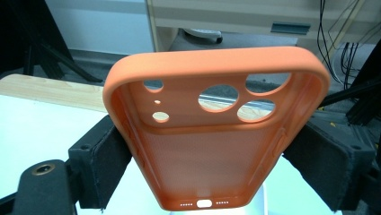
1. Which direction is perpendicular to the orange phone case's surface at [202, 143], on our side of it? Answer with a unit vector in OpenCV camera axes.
x=0.02, y=0.71, z=-0.71
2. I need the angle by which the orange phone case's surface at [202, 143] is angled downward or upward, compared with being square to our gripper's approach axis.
downward by 27°
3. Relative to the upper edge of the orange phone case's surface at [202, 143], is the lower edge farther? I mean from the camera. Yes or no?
yes
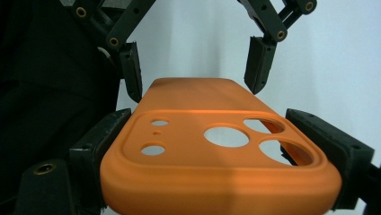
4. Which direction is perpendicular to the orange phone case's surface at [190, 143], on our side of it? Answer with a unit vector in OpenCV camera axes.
x=0.04, y=-0.90, z=-0.44
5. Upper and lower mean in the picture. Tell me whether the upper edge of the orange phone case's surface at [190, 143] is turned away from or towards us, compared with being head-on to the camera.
away from us
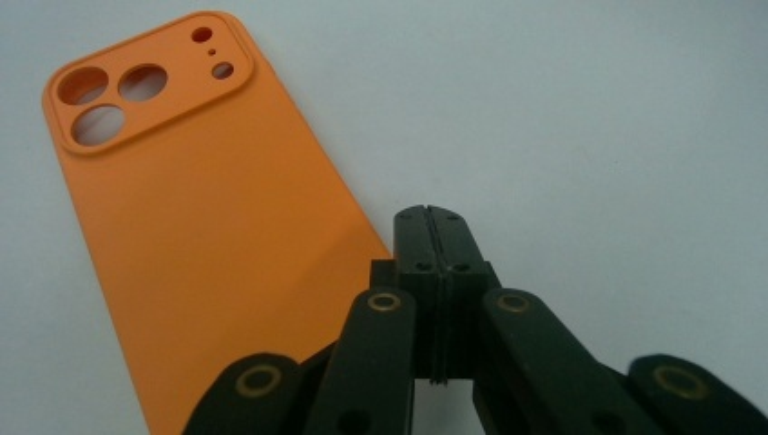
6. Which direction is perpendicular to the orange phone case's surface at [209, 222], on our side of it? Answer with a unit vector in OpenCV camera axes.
x=-0.01, y=-0.34, z=-0.94
